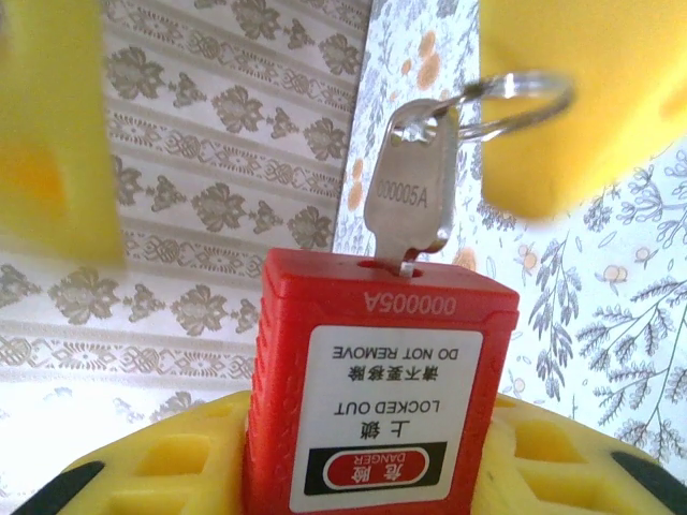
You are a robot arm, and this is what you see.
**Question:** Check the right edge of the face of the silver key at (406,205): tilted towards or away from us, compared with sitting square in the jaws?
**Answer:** towards

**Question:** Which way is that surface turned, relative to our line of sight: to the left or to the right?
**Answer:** left

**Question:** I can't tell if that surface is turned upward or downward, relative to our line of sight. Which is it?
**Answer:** up

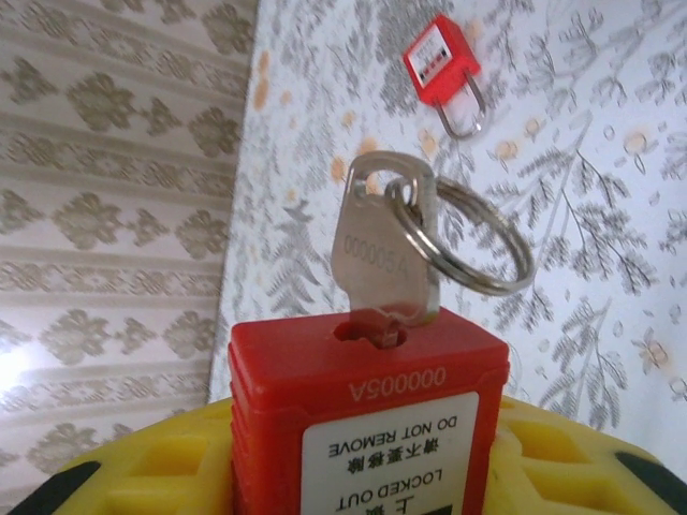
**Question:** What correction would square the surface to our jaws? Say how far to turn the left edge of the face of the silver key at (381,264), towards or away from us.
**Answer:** turn it towards us by 49°

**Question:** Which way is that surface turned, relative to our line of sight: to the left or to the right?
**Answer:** left

